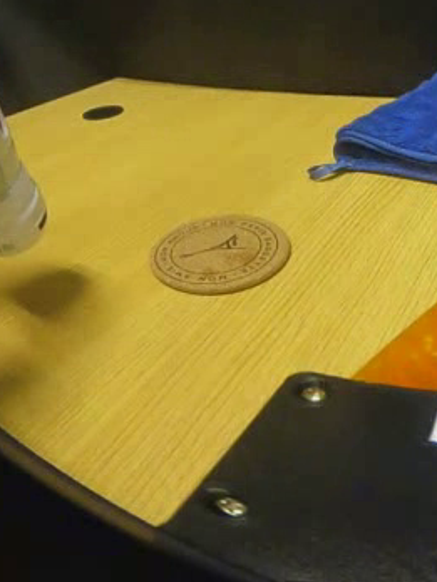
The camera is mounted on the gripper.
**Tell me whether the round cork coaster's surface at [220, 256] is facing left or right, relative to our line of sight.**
Left

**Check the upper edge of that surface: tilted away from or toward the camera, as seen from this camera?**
Away

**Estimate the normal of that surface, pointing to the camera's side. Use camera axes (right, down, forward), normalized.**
[-0.29, -0.75, -0.60]

